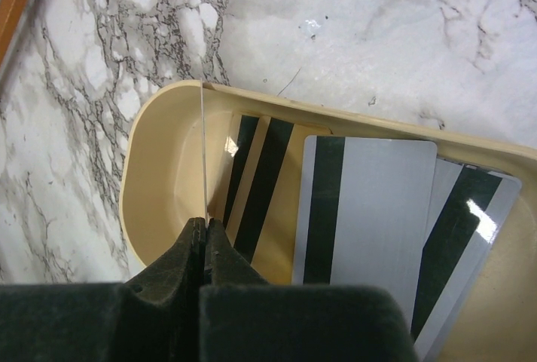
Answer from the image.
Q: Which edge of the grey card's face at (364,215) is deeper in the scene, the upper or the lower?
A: the lower edge
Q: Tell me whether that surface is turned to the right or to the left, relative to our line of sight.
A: to the left
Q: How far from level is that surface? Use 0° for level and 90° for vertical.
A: 1 degree
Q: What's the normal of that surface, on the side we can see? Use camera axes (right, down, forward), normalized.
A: (-0.40, 0.08, -0.91)
